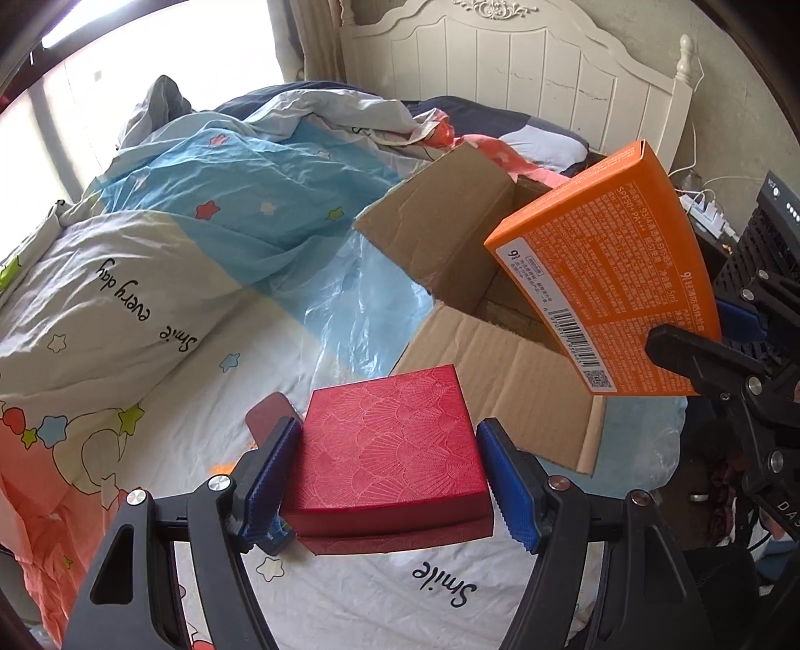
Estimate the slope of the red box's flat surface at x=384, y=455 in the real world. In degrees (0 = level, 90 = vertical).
25°
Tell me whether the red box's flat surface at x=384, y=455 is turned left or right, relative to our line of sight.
left
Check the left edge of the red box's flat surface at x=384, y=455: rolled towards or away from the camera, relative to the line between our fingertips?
away
